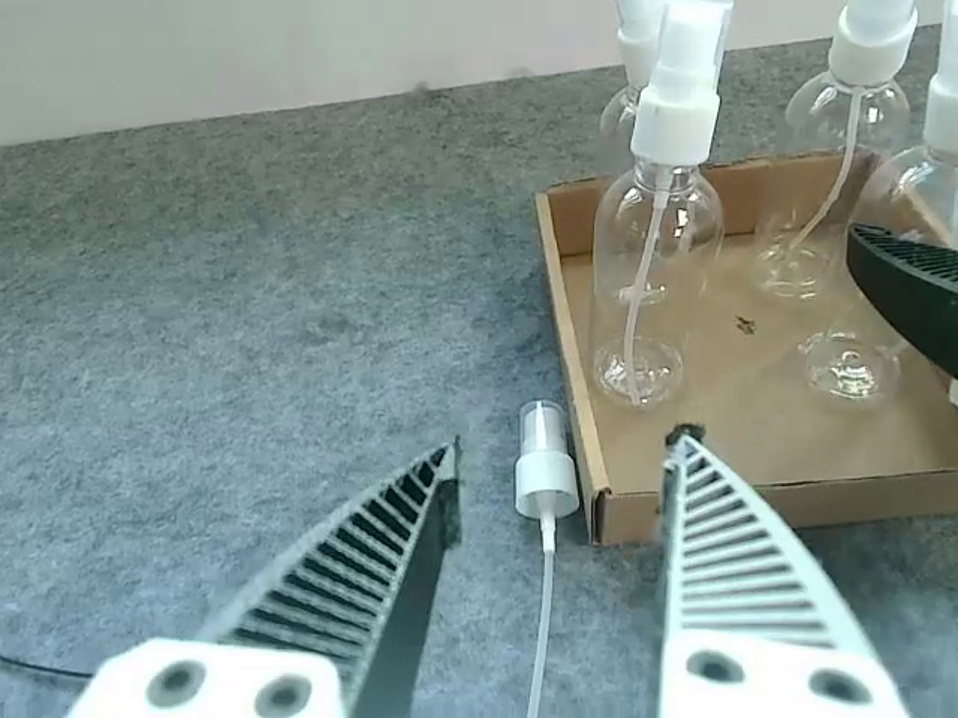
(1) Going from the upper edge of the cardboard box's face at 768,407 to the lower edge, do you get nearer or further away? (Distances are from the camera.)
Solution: Nearer
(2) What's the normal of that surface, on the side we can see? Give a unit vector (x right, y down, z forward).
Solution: x=-0.11, y=-0.62, z=-0.78
